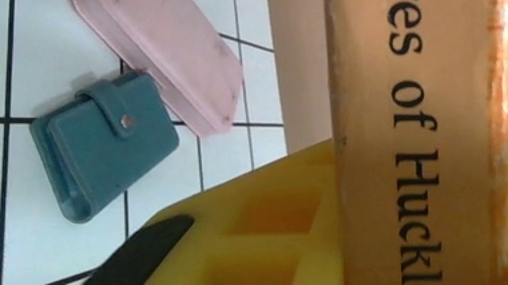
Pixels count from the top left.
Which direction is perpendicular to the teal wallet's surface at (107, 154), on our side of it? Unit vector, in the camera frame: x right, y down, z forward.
[0.84, -0.22, -0.49]
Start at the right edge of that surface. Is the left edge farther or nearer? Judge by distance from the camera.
Nearer.
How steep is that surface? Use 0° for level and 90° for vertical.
3°.
